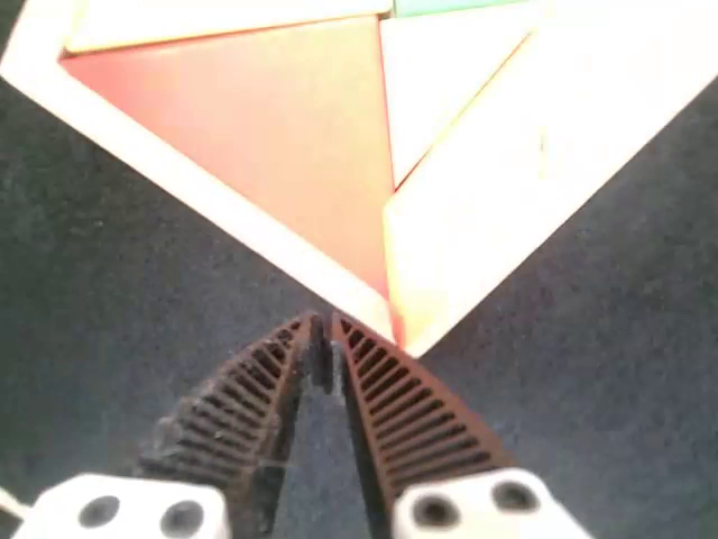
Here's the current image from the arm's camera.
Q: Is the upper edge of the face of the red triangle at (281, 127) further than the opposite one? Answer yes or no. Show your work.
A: Normal (right, down, forward): x=-0.04, y=0.46, z=-0.89
Result: no
